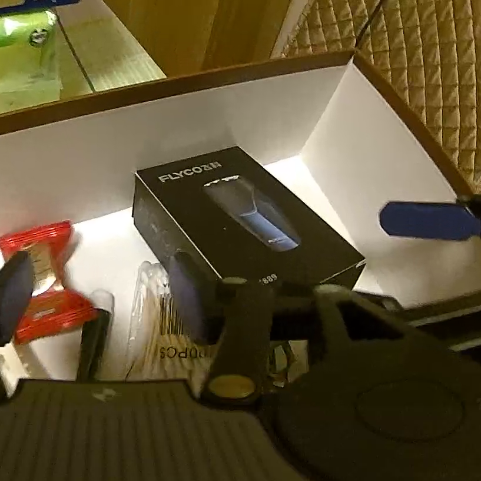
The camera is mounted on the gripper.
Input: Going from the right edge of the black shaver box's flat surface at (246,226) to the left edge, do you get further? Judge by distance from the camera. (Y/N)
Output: N
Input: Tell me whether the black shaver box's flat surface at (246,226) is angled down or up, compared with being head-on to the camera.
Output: Up
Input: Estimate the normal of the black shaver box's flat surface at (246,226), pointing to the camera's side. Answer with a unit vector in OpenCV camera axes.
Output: [0.14, -0.72, -0.68]
